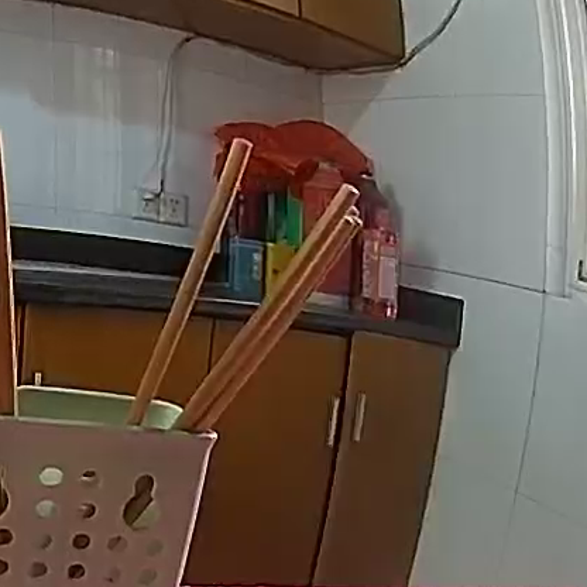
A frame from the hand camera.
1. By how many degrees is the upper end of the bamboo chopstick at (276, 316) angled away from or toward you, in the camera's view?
Toward me by 7°.
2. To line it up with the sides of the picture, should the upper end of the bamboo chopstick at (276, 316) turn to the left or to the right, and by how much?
Turn it to the left by 36°.
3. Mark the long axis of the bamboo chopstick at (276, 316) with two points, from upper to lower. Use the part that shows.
(359, 196) and (186, 434)
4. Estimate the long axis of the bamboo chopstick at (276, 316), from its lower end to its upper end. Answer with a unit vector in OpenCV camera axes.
(0.61, -0.78, -0.09)
